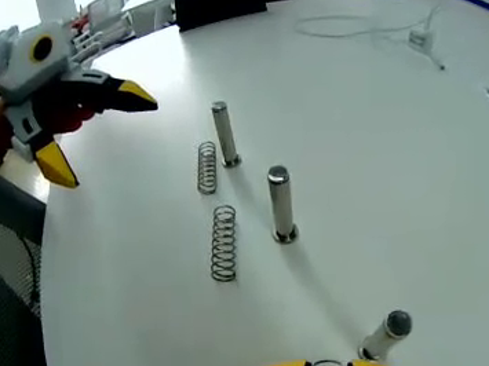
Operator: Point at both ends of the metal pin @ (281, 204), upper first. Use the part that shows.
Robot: (277, 165) and (286, 243)
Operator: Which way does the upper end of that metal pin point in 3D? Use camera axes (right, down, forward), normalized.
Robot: x=-0.17, y=-0.69, z=-0.71
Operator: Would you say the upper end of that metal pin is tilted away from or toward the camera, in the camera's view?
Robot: Toward.
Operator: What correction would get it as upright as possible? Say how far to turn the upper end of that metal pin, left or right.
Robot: 0°.
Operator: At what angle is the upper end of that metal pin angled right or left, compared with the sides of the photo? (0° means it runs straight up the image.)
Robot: 7° left.
